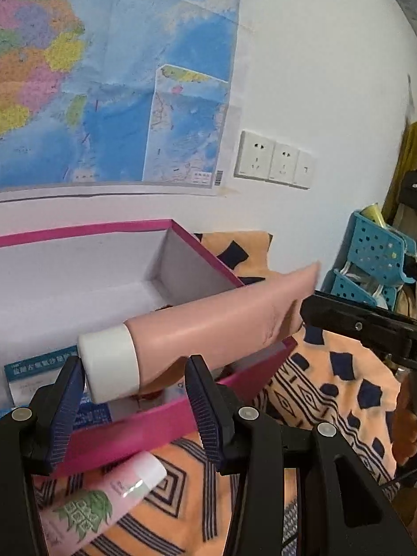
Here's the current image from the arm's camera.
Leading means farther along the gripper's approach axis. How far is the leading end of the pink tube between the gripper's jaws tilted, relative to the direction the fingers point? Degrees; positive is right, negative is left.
71

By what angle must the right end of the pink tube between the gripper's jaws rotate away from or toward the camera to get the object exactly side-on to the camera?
turn it 35 degrees toward the camera

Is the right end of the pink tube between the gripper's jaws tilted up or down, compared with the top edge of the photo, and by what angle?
21 degrees up

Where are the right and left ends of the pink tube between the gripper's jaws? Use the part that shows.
(x=326, y=282) and (x=83, y=375)

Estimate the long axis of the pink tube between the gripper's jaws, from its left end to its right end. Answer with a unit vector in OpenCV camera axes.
x=0.82, y=-0.23, z=0.52

